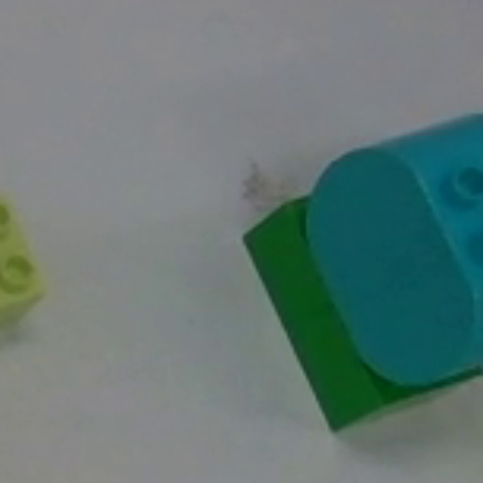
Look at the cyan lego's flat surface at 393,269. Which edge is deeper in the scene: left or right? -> left
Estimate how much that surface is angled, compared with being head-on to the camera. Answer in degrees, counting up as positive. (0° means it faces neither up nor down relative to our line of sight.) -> -13
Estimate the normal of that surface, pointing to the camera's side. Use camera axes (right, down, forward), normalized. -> (-0.74, 0.16, -0.66)
